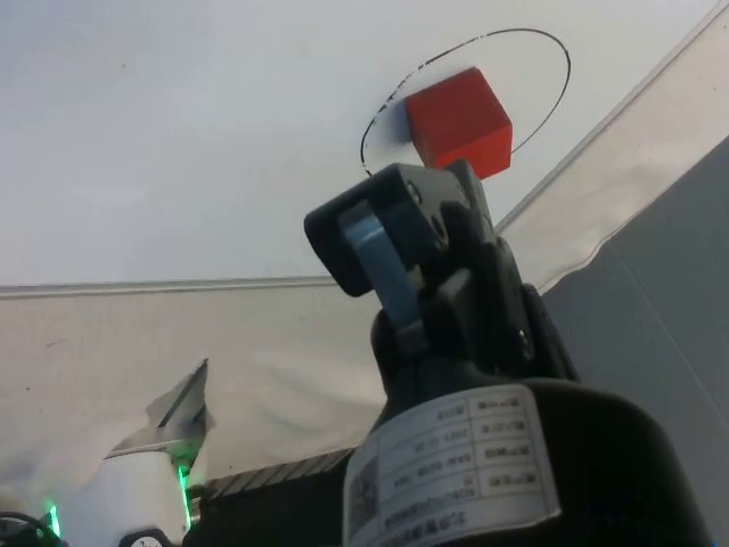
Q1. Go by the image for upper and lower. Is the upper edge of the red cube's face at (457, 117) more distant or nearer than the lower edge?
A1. more distant

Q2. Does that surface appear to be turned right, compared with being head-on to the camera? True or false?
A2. false

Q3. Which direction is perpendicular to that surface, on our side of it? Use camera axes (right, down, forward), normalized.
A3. x=-0.23, y=-0.36, z=-0.90

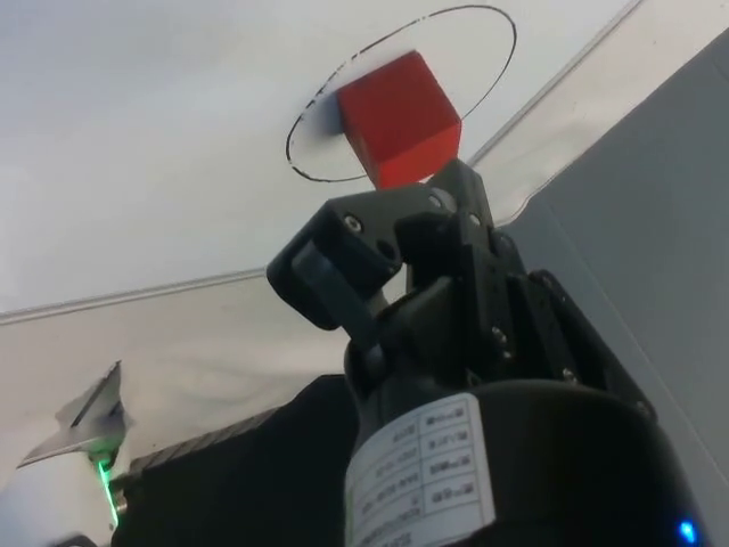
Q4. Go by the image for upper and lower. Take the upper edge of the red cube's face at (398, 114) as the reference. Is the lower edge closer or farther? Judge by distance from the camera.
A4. closer

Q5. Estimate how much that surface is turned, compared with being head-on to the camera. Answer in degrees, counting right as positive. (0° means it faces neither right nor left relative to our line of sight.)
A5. -6

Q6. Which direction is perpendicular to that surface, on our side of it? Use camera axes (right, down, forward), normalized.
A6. x=-0.13, y=-0.23, z=-0.96

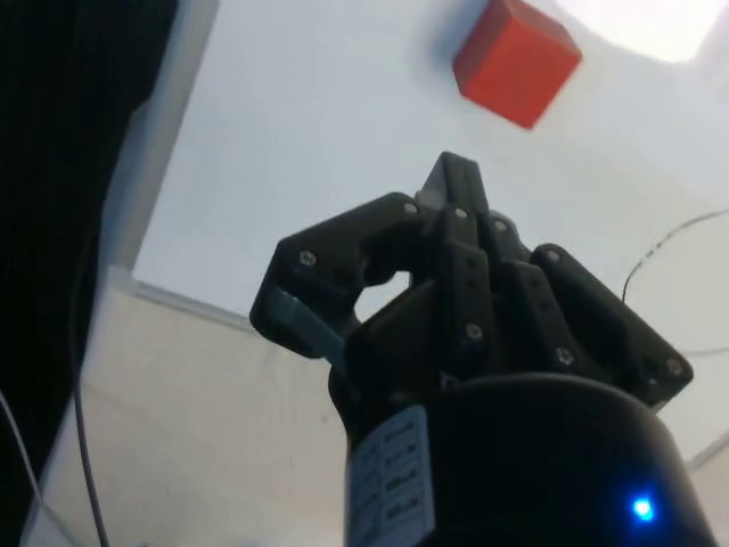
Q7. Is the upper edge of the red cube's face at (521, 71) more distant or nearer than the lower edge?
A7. nearer

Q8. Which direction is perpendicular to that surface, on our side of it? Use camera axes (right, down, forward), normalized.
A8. x=-0.06, y=0.67, z=-0.74

